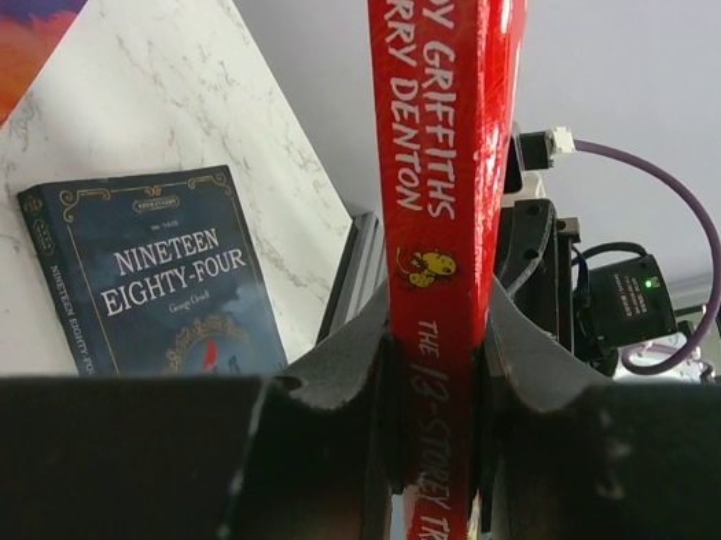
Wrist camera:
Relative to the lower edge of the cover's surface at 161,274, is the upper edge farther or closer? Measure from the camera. Farther
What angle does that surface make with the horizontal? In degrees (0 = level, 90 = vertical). 5 deg
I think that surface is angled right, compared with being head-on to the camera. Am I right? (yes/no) Yes
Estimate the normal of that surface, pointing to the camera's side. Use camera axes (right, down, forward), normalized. [0.87, -0.22, -0.45]
